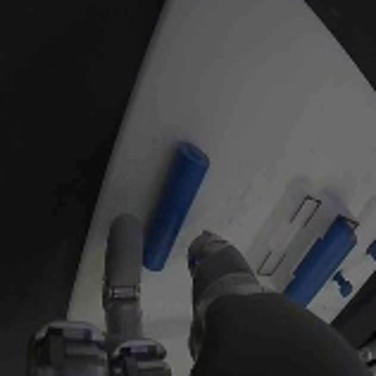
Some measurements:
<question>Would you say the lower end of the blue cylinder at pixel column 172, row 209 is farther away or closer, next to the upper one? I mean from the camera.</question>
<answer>Farther away</answer>
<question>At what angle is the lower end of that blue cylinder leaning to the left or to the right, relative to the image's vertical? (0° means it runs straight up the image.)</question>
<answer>Left by 22°</answer>
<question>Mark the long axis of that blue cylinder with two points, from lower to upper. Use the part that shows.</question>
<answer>column 148, row 268 and column 197, row 149</answer>
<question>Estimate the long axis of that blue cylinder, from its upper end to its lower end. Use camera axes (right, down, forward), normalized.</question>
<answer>[-0.43, 0.81, 0.39]</answer>
